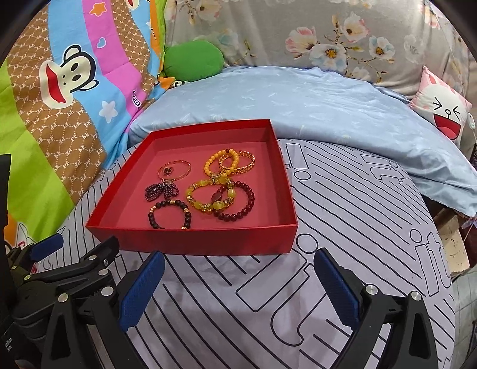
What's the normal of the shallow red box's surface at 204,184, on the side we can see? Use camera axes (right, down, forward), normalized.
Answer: x=-0.08, y=-0.74, z=-0.66
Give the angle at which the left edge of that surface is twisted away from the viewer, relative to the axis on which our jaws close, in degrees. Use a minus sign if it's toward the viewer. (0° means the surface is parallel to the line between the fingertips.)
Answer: 5
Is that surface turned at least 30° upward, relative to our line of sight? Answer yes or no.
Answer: Yes.
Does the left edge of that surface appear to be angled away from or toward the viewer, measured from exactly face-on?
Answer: Away from the viewer.
